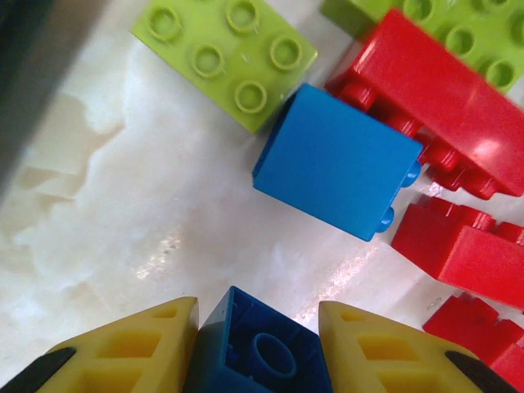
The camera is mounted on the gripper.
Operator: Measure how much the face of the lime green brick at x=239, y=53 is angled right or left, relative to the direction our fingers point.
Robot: Right by 1°
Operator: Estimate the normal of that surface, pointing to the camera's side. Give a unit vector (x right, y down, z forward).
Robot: [0.03, 0.17, -0.98]
